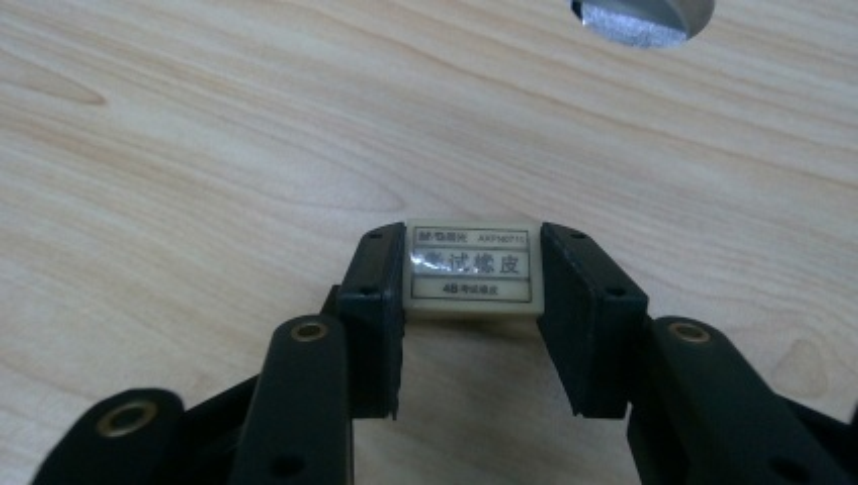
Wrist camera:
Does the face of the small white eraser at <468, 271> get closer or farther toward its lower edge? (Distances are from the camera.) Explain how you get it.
Normal (right, down, forward): x=0.00, y=-0.35, z=-0.94
Result: Closer

